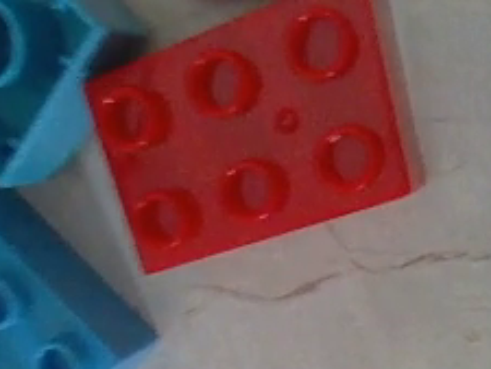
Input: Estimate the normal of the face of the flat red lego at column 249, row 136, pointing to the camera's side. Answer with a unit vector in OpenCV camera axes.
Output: x=-0.30, y=0.07, z=-0.95
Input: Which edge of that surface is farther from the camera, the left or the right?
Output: left
